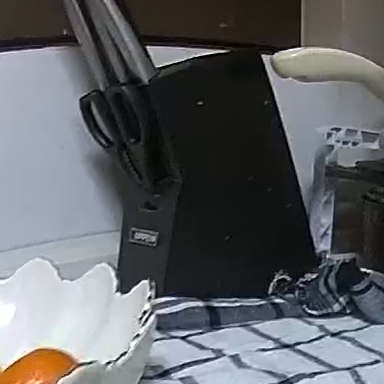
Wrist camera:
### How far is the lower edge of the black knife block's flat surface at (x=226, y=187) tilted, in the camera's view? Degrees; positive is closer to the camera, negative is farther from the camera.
-6

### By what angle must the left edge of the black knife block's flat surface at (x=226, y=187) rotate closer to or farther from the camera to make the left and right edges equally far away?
Turn it farther from the camera by 33 degrees

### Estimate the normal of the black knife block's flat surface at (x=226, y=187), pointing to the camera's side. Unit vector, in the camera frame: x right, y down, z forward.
[0.50, 0.08, -0.86]

